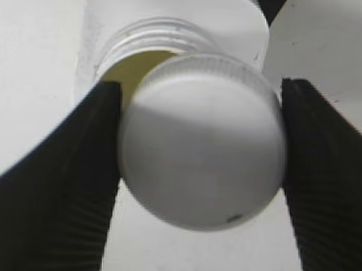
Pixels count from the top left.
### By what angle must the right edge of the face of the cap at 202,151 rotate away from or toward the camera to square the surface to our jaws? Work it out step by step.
Normal (right, down, forward): (-0.10, 0.32, -0.94)
Line between the fingertips: (1.00, -0.01, -0.03)
Result: turn it 4° away from the camera

